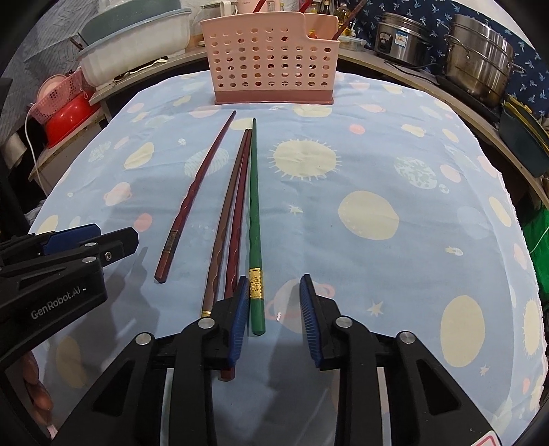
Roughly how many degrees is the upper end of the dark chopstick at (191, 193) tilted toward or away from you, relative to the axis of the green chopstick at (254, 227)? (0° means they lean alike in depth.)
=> 5 deg toward.
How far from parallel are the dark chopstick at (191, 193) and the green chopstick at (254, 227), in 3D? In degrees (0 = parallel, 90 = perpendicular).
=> 10 deg.
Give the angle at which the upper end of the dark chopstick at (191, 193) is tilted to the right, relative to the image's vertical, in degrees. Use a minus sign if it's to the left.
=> 24
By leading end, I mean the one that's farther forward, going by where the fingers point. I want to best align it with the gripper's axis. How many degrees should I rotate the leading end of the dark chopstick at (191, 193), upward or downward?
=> Turn it 41 deg down.
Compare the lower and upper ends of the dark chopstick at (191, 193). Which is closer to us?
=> Lower.
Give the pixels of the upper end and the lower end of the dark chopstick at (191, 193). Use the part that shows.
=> (236, 110) and (158, 282)
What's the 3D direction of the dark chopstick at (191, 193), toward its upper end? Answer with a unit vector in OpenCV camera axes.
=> [0.09, -0.80, 0.59]
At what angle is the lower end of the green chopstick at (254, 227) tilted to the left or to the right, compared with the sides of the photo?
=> 1 deg right.
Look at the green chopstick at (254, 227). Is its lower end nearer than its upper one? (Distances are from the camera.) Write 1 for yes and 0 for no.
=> 1
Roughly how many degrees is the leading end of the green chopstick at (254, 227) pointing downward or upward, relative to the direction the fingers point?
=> 40 deg up.
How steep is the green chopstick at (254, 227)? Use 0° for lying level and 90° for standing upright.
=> 1 deg.
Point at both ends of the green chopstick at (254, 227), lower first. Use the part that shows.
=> (258, 335) and (254, 118)
